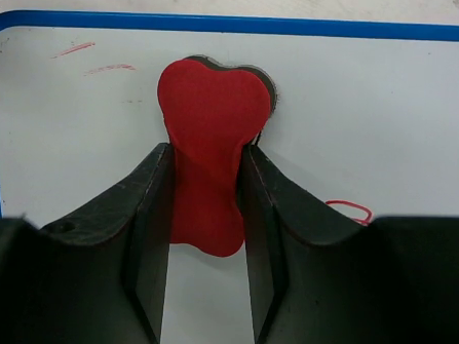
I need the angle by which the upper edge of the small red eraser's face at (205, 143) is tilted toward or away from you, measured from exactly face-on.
18 deg toward me
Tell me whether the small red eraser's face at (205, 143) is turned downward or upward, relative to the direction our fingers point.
upward
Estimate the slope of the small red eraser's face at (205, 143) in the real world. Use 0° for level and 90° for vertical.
34 deg
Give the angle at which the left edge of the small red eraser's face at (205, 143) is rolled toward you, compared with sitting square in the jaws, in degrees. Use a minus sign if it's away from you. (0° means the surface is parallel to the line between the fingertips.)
-11
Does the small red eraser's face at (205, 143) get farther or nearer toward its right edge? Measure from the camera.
nearer
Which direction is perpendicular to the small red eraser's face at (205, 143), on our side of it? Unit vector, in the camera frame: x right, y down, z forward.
[-0.13, 0.37, -0.92]
